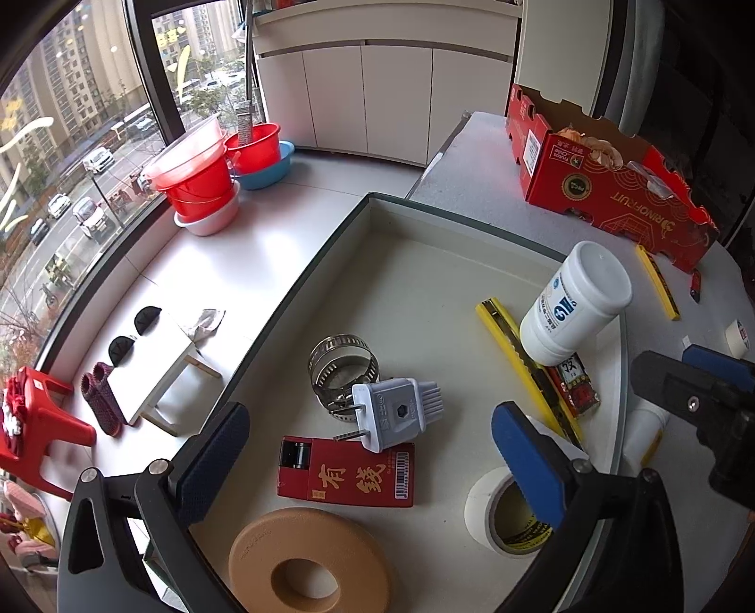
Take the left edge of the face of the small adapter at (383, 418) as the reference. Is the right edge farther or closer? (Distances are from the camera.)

farther

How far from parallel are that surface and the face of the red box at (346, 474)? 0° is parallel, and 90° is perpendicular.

37°

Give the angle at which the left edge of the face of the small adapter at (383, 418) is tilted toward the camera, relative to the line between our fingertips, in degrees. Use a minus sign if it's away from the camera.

29

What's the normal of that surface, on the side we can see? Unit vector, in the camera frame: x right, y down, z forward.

[0.51, -0.24, -0.83]

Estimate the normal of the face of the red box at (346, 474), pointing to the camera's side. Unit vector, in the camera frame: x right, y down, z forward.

[-0.03, -0.57, -0.82]

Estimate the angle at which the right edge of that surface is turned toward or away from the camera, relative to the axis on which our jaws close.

4° toward

